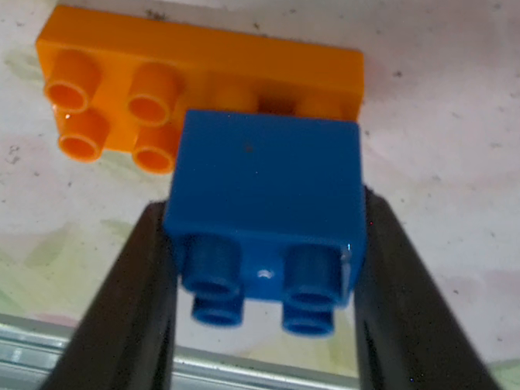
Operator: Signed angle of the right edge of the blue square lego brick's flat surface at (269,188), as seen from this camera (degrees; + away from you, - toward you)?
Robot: -1
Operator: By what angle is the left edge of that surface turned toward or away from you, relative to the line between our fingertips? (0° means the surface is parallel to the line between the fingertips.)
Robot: 2 deg away
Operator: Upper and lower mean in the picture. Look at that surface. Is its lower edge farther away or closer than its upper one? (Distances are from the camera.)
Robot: closer
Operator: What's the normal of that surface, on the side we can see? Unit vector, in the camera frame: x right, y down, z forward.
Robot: x=-0.03, y=-0.40, z=-0.91
